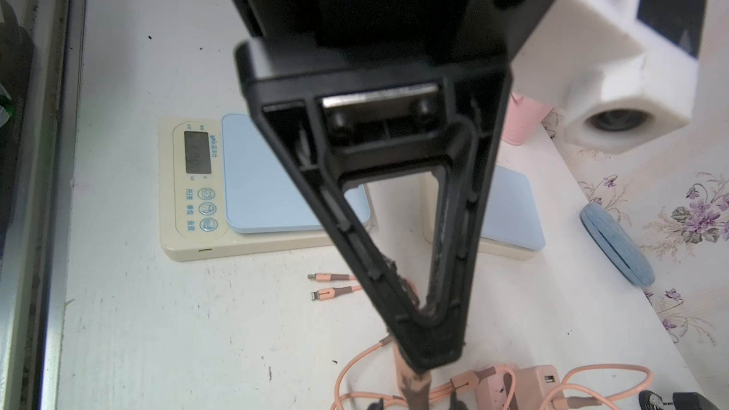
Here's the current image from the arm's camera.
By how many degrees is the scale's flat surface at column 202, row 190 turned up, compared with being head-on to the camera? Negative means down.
36
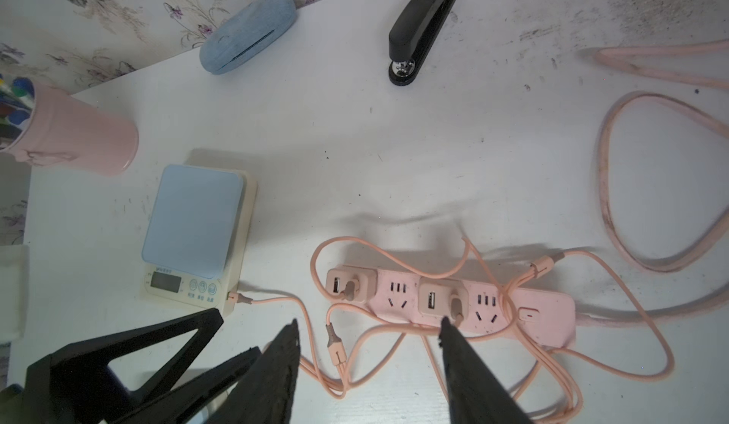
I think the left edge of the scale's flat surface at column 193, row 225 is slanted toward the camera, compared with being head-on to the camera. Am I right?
no
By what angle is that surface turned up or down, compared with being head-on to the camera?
7 deg up
